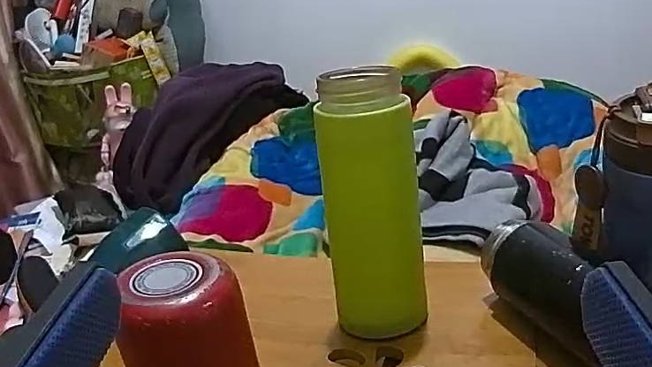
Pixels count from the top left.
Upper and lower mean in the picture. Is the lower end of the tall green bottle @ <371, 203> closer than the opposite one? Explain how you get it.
Ends: lower <382, 338>; upper <360, 67>
Axis, upper to lower (right, down, forward): [0.10, 0.94, 0.33]
Result: No

